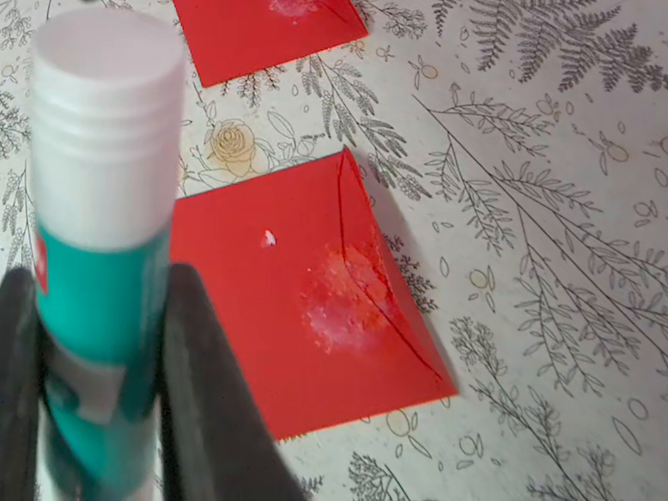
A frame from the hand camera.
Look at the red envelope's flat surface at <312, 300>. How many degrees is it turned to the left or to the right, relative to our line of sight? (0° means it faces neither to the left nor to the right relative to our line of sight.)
0°
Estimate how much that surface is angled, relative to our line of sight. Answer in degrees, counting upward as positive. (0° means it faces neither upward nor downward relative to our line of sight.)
15
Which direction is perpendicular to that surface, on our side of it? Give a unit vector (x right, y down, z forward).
(0.04, -0.32, -0.95)
